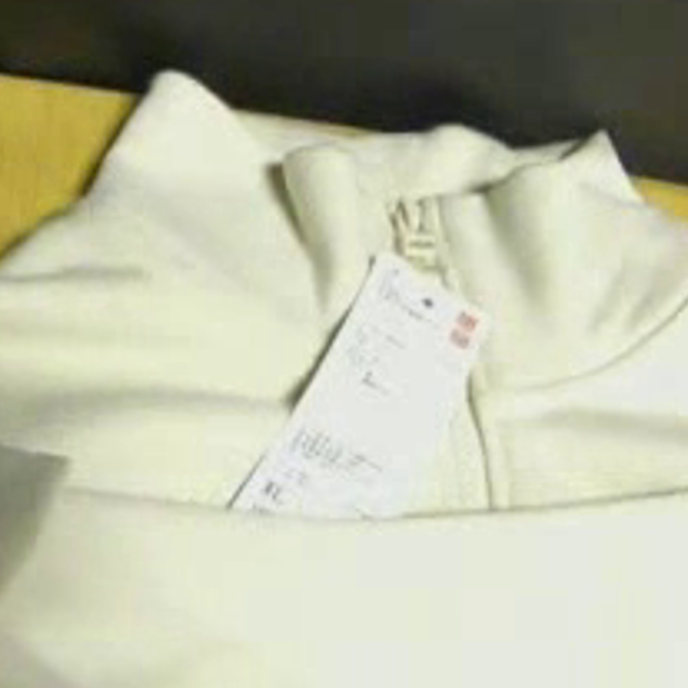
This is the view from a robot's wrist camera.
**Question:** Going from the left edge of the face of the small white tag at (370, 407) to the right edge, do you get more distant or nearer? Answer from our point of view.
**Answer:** More distant

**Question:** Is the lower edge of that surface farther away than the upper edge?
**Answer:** No

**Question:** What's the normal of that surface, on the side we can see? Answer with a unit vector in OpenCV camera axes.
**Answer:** [0.36, -0.48, -0.80]

